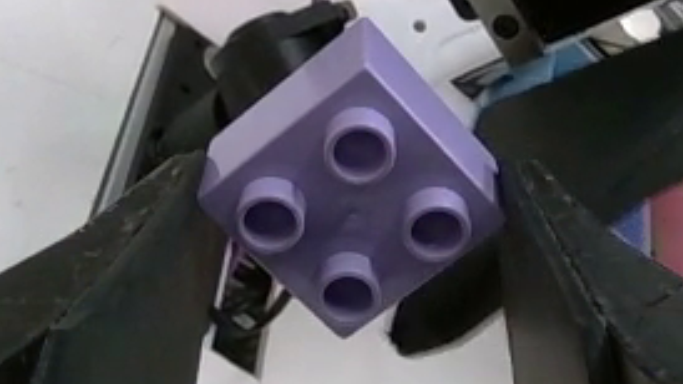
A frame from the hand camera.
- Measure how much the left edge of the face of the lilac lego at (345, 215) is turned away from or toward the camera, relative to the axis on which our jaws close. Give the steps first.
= Normal (right, down, forward): x=-0.05, y=0.45, z=-0.89
Line between the fingertips: x=1.00, y=0.00, z=-0.05
Result: 0°
